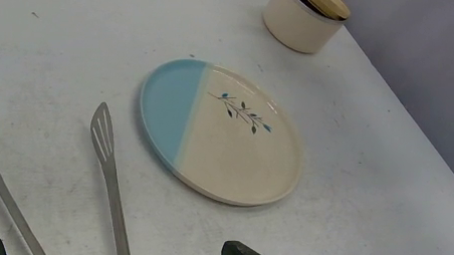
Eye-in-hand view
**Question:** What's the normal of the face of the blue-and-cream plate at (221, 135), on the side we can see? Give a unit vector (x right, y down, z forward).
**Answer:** (0.50, -0.61, -0.62)

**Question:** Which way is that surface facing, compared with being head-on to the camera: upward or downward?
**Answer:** Up

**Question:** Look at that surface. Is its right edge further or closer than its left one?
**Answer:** Further

